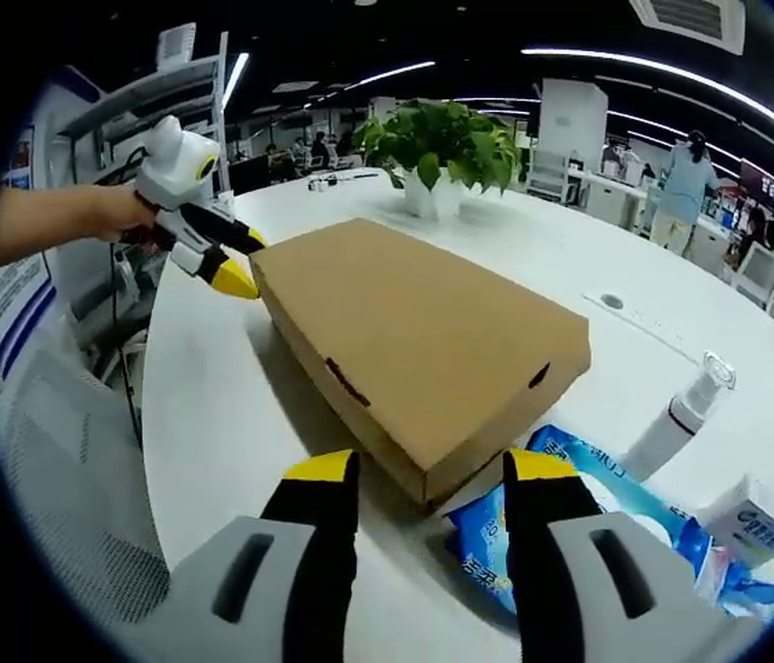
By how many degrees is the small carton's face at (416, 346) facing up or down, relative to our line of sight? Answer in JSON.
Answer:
{"direction": "up", "degrees": 48}
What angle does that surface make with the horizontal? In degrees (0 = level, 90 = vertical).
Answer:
2 deg
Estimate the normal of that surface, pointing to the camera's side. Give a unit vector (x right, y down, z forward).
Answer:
[-0.09, -0.78, -0.63]
